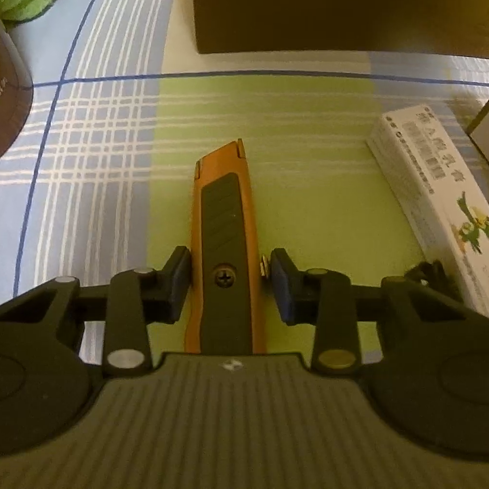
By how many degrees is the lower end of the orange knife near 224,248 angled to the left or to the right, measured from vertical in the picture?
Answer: To the right by 3 degrees
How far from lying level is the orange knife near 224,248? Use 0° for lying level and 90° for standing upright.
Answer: 13 degrees
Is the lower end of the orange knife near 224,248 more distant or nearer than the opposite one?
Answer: Nearer
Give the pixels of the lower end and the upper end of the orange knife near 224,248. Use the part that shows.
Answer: 230,355 and 219,140
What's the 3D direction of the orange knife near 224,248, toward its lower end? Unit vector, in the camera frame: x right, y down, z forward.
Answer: x=0.08, y=0.87, z=-0.48
